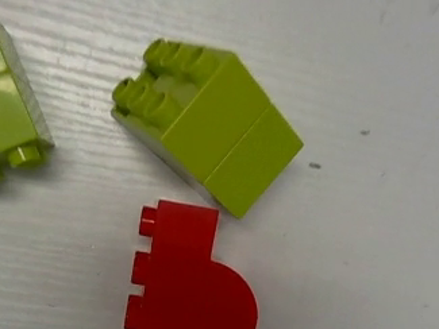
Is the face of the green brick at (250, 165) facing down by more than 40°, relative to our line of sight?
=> no
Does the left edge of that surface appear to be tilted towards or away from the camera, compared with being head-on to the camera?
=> towards the camera
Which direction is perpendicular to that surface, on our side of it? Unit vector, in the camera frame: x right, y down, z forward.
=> (0.45, 0.26, -0.85)
